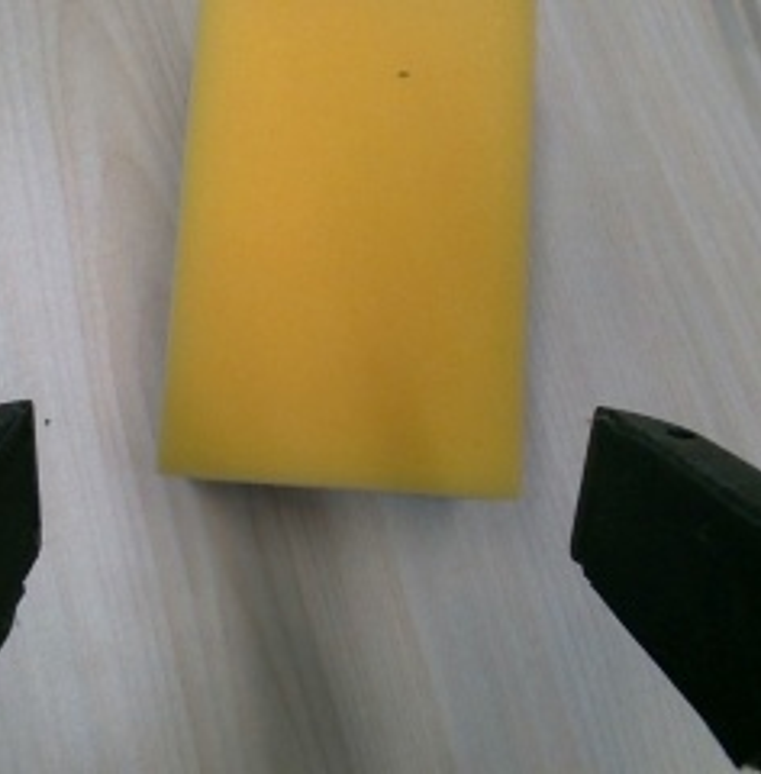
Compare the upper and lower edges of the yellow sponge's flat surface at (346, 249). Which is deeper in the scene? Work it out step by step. Normal (right, down, forward): [0.19, -0.10, -0.98]
Result: Upper.
